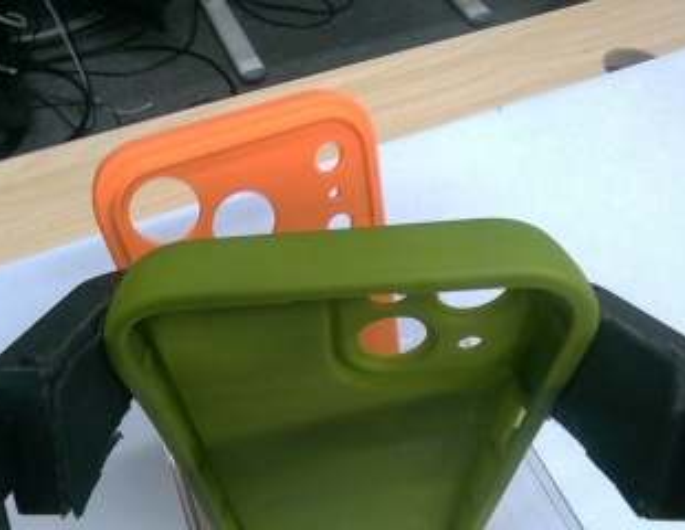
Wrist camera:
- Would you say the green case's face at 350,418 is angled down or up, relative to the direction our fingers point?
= Down
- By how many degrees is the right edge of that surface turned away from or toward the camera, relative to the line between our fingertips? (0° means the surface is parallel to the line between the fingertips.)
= 2 degrees away
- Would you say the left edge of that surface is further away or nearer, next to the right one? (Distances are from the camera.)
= Nearer
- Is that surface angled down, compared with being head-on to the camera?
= Yes
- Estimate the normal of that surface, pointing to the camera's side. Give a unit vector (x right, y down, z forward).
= x=0.13, y=0.58, z=-0.80
